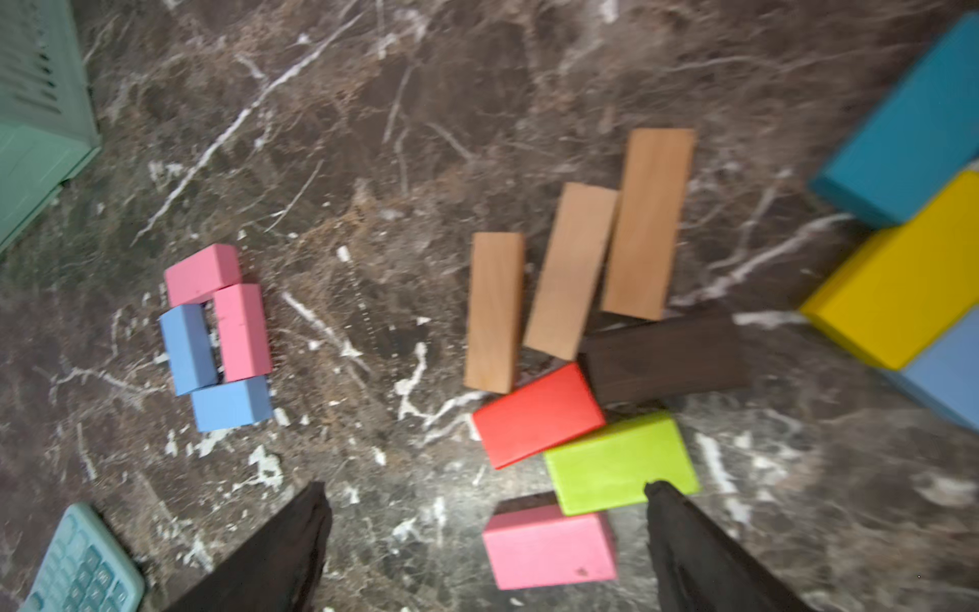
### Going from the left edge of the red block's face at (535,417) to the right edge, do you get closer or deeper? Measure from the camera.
closer

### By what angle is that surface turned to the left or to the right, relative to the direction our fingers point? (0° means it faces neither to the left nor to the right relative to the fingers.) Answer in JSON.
{"direction": "left", "degrees": 20}

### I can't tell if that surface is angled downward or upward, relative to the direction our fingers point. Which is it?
up

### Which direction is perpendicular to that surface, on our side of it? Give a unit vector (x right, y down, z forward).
[-0.32, 0.06, -0.95]

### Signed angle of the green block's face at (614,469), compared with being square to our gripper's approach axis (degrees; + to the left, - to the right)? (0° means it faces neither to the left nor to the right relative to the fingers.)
22

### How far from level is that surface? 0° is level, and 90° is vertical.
1 degree

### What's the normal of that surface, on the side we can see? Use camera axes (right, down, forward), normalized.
[-0.34, 0.05, -0.94]

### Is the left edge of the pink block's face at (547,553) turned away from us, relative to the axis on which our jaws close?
yes

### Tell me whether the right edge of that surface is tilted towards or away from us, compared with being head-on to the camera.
towards

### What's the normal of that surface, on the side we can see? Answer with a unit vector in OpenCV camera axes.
[-0.31, 0.04, -0.95]

